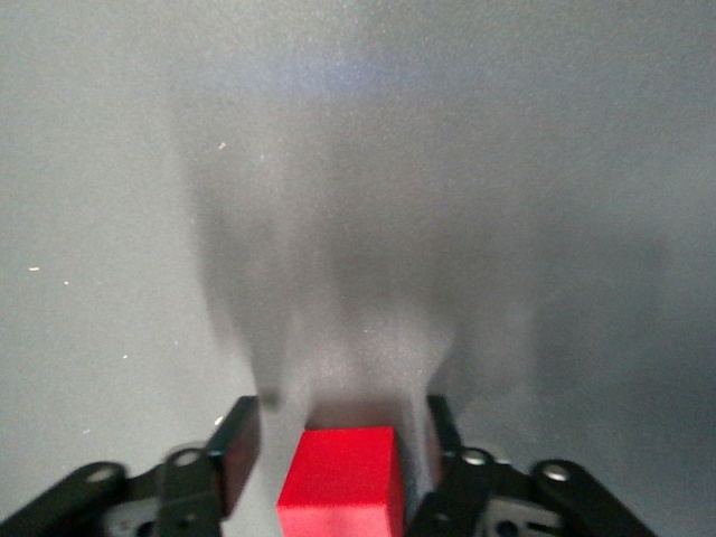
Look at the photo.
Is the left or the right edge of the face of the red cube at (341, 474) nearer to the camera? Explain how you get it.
Normal (right, down, forward): x=-0.09, y=-0.97, z=-0.22
Result: the right edge

